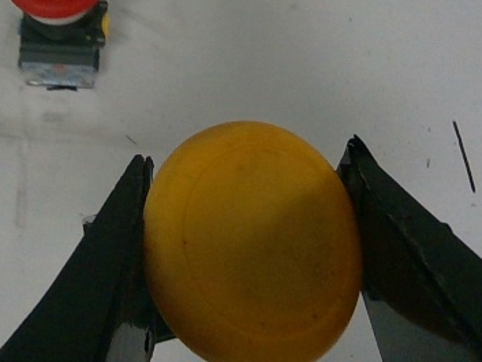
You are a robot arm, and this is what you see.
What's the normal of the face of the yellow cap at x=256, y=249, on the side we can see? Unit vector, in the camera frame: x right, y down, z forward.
[0.25, -0.24, -0.94]
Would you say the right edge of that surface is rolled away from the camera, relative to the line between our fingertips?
Yes
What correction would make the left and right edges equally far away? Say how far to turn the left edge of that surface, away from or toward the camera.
Turn it 16° away from the camera
